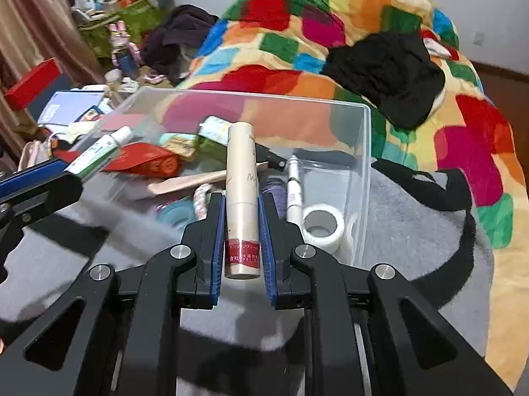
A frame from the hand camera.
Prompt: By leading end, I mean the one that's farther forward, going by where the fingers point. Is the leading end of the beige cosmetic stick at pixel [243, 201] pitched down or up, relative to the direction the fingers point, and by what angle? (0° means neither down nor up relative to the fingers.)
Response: Up by 29 degrees.

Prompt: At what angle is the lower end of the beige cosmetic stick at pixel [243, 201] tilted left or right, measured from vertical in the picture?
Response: Right by 2 degrees.

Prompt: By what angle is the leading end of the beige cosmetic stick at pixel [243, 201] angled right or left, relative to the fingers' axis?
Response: Left by 1 degree.

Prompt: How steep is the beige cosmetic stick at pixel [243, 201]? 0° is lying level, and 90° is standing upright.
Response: 7 degrees.

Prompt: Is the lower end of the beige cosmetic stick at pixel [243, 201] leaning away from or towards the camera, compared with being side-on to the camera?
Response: Towards.

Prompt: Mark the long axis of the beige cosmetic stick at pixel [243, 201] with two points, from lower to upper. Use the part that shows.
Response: [245, 279] and [240, 121]

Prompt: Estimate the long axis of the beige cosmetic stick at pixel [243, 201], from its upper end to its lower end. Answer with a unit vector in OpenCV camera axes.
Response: [0.08, 0.84, -0.53]

